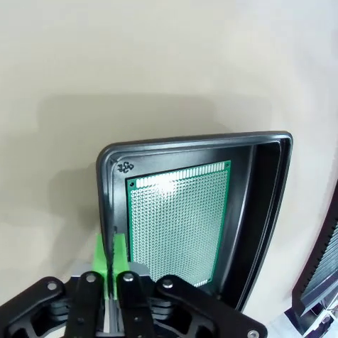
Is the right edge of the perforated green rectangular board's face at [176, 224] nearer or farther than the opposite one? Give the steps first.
Normal (right, down, forward): x=0.45, y=0.34, z=-0.82
Result: farther
